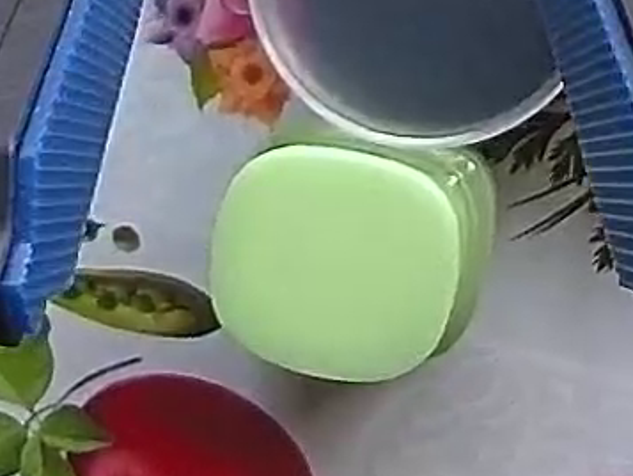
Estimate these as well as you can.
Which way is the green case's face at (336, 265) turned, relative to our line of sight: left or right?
left

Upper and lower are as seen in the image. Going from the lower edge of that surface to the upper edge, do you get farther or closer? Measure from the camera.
closer

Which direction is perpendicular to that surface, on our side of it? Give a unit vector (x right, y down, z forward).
(-0.25, 0.19, -0.95)

